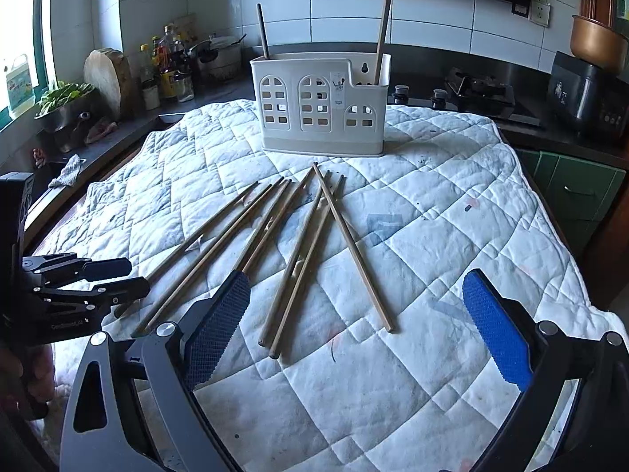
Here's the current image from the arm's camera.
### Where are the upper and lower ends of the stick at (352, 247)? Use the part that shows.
(313, 163) and (392, 331)

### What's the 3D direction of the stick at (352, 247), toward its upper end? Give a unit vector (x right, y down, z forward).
(-0.25, -0.71, 0.66)

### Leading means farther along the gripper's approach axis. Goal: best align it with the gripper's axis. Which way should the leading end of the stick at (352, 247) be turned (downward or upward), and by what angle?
Turn it downward by 26°.

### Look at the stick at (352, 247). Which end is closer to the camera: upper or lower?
The lower end.

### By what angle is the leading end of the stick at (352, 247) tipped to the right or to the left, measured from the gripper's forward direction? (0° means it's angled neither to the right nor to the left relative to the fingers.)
To the left by 22°.

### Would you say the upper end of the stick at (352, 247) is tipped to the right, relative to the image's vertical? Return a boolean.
False

